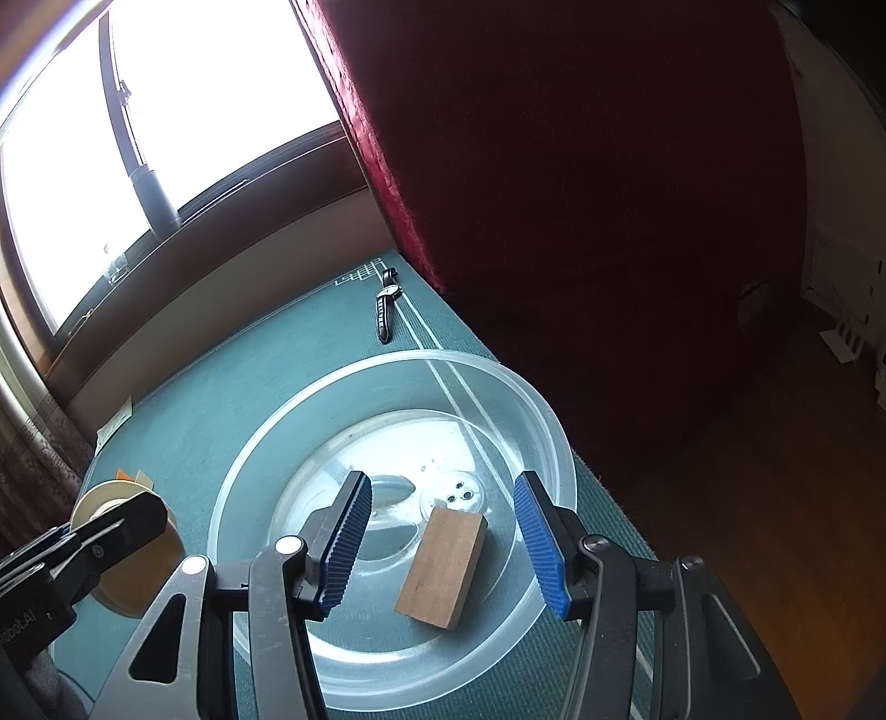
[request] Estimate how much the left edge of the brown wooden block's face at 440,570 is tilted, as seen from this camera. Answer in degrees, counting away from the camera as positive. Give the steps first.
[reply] Normal (right, down, forward): (-0.29, -0.74, -0.60)
Result: 18
